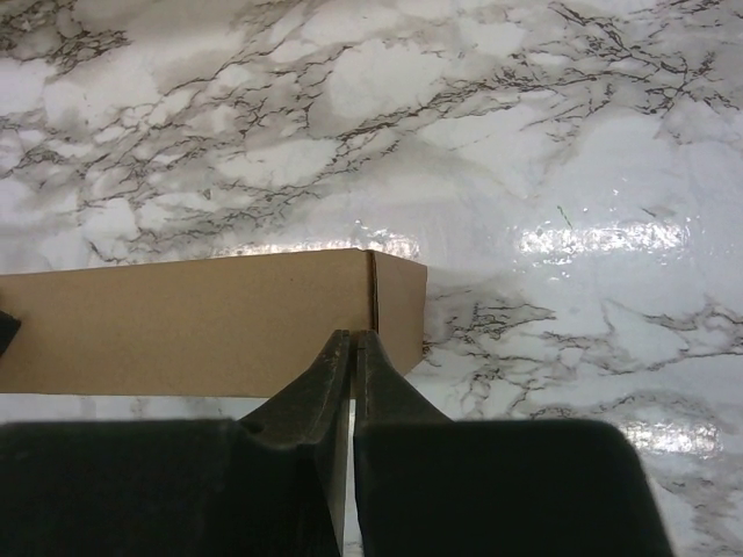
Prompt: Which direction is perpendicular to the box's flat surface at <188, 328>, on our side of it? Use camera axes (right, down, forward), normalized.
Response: (-0.25, -0.08, -0.97)

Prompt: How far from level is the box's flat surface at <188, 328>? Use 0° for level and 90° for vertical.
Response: 3 degrees

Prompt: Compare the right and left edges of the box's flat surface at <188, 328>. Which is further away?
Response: left

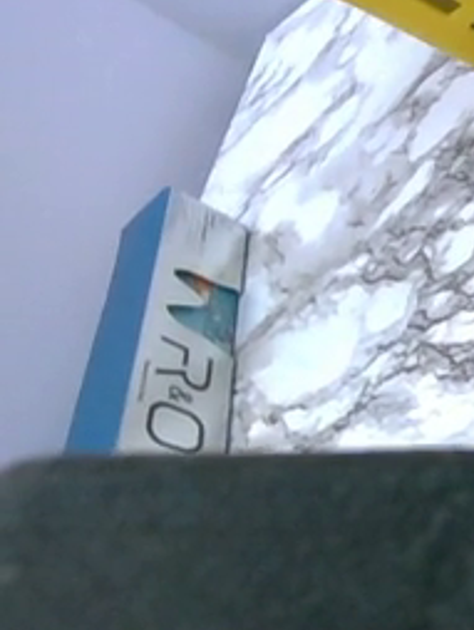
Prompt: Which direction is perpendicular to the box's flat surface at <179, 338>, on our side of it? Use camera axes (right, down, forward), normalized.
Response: (0.61, -0.57, -0.54)

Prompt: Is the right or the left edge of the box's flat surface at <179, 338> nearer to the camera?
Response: left

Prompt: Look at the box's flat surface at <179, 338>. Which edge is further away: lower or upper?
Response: upper

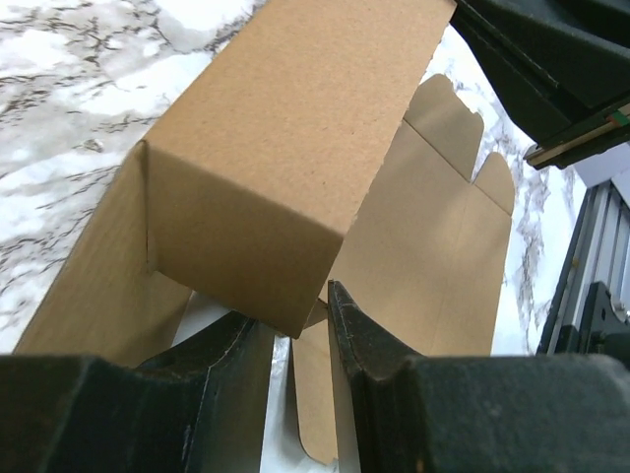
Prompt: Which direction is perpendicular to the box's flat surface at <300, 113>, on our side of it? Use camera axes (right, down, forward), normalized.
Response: (0.18, -0.45, -0.87)

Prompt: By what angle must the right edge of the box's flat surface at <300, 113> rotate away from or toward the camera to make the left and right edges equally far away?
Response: turn it 13 degrees toward the camera

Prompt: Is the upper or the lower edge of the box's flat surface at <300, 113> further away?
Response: upper

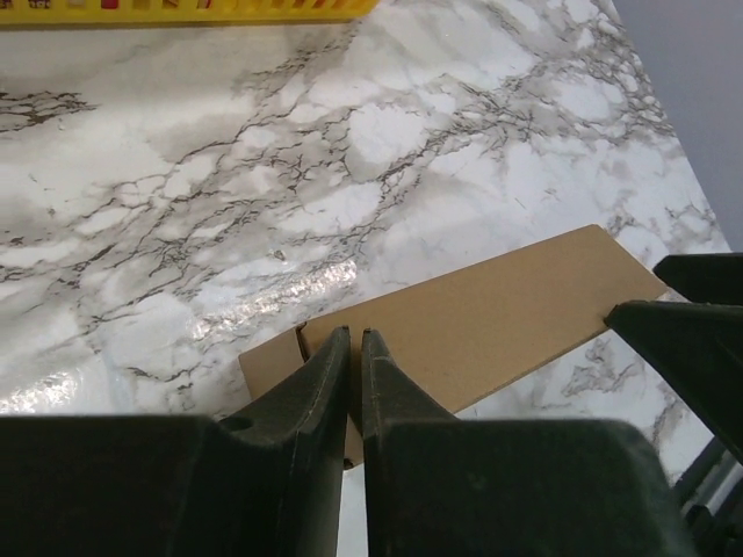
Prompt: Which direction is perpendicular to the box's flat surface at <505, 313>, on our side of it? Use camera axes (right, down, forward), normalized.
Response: (0.26, -0.61, -0.75)

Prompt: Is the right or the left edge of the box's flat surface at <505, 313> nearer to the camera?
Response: left

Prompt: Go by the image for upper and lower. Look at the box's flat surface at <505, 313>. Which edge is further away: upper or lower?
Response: upper

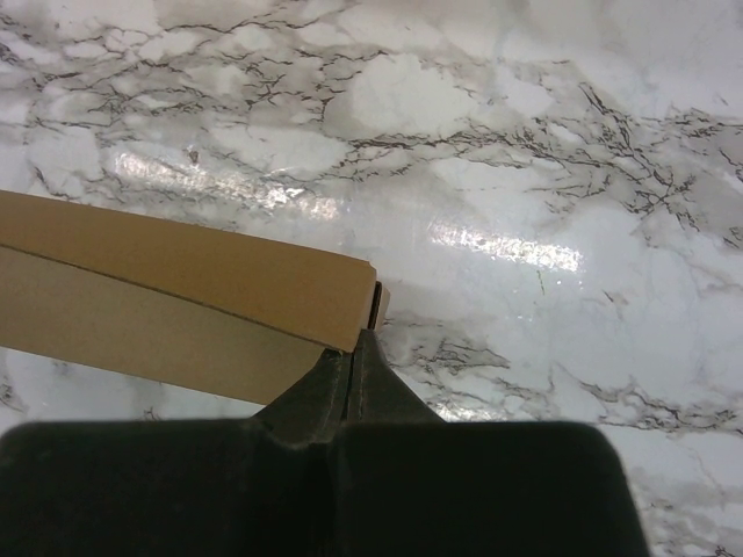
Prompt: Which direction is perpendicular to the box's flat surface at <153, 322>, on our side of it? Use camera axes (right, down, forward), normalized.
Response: (-0.11, 0.16, -0.98)

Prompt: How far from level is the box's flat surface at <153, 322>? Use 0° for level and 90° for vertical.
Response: 8 degrees

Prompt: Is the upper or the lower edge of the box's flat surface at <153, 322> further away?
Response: lower

